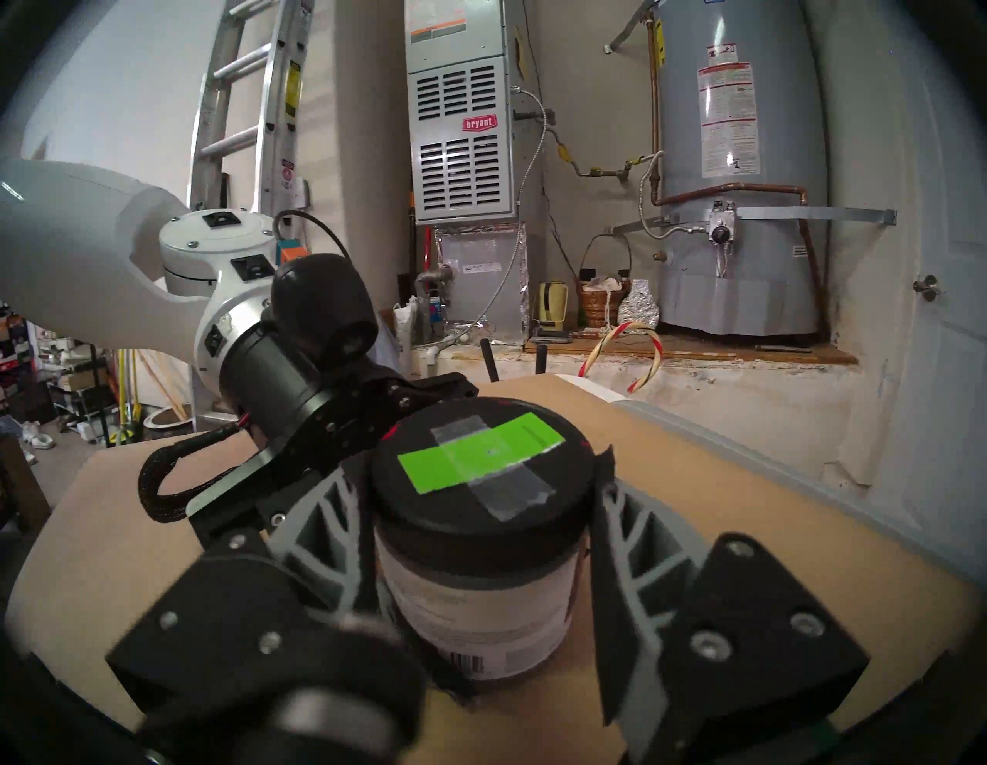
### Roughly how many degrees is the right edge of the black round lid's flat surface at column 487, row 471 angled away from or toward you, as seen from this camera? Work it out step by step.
Normal (right, down, forward): x=0.00, y=-0.85, z=-0.52
Result: 0 degrees

